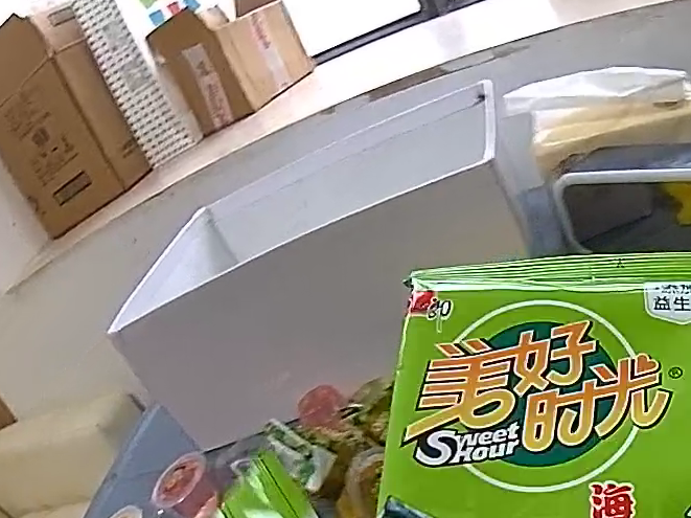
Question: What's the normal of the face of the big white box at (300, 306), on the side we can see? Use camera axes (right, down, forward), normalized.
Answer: [-0.16, 0.46, -0.87]

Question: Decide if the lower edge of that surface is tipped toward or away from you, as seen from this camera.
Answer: away from me

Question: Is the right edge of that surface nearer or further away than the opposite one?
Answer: nearer

